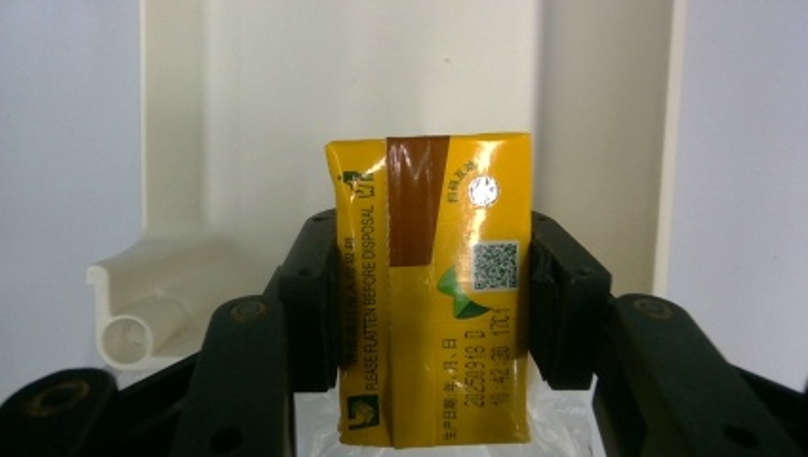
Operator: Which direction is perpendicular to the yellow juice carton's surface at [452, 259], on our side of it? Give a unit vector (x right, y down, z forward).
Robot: x=0.17, y=0.04, z=-0.99
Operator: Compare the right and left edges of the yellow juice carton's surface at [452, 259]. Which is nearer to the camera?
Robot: left
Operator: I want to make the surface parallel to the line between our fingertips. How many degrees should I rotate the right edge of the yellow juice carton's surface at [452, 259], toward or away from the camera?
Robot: turn it 9° toward the camera
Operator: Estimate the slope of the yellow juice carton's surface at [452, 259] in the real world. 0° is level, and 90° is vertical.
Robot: 9°
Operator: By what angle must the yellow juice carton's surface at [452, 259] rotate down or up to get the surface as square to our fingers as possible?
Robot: turn it 16° down
